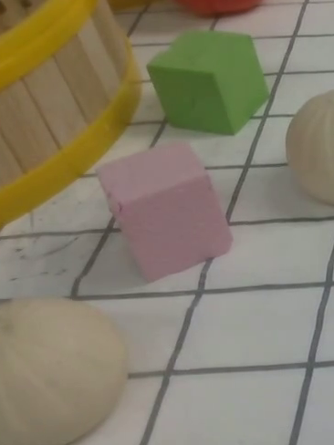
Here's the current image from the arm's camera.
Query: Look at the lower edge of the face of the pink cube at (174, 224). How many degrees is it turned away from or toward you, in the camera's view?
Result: Away from me by 31°
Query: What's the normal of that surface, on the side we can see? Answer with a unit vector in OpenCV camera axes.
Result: (0.24, 0.50, -0.83)
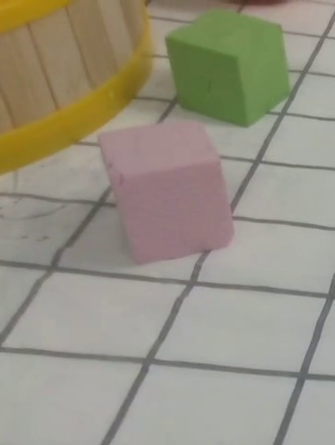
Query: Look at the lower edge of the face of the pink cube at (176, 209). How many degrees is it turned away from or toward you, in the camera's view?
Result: Away from me by 32°
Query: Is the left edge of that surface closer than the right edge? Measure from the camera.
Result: Yes
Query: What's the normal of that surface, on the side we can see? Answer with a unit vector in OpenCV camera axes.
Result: (0.18, 0.53, -0.83)
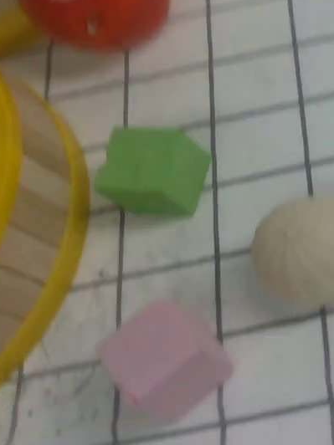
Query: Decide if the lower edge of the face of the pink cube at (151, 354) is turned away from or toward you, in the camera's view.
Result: Toward me
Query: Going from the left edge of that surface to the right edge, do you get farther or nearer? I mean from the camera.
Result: Nearer
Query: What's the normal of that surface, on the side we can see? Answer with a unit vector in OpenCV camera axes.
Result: (-0.50, -0.38, -0.77)
